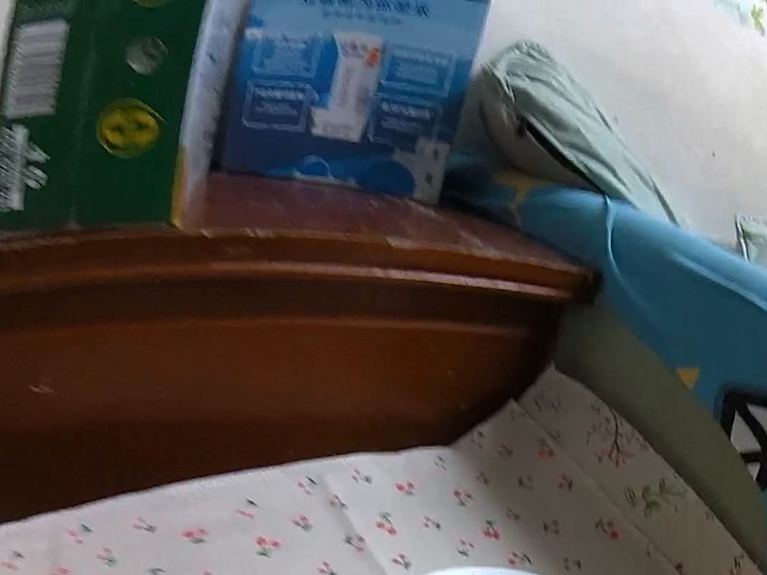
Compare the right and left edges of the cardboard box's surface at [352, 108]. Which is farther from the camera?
Left
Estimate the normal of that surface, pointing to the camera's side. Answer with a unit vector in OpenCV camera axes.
[-0.11, 0.28, -0.95]
